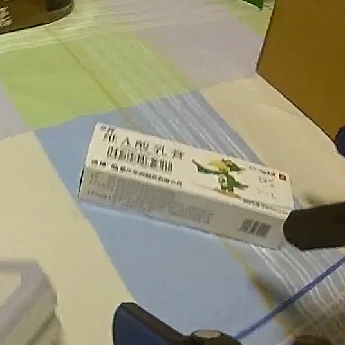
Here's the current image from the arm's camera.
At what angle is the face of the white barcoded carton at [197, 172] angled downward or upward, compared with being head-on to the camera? Upward by 47°
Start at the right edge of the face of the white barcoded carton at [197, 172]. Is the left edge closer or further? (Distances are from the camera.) Closer
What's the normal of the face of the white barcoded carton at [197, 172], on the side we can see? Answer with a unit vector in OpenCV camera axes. x=0.27, y=-0.70, z=-0.66
